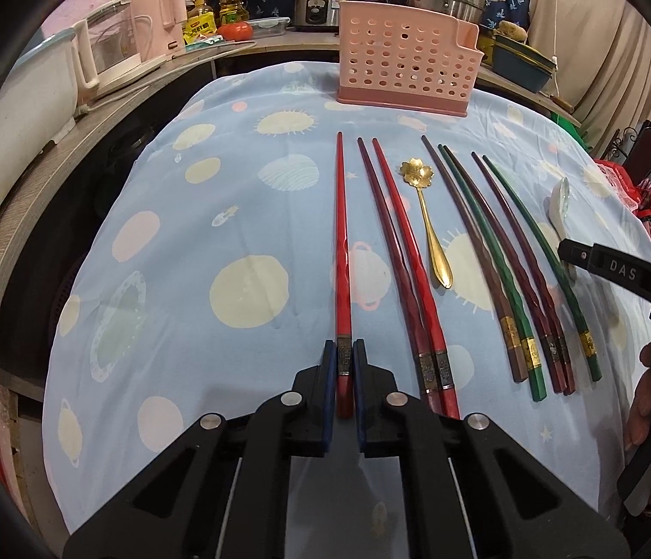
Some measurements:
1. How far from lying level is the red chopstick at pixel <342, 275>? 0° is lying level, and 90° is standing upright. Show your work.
Ends: upper <339, 131>; lower <345, 419>
Axis, lower to upper (right, down, forward): (0.02, -0.85, 0.53)
Up: (0.01, -0.51, -0.86)
Result: 1°
